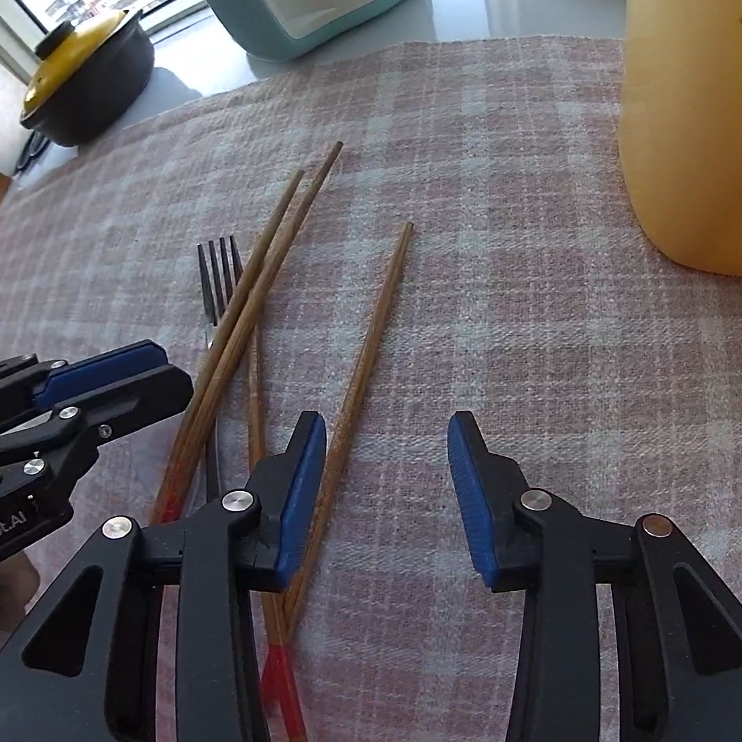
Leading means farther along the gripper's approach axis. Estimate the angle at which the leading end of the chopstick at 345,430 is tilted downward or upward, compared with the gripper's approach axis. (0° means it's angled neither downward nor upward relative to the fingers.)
Upward by 58 degrees.
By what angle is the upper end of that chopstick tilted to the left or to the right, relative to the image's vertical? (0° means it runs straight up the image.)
To the right by 16 degrees.
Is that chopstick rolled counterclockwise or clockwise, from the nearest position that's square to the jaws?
Clockwise.
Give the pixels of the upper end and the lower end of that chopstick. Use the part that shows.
408,221 and 286,636
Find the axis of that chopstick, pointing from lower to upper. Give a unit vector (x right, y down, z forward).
(0.28, -0.95, 0.15)
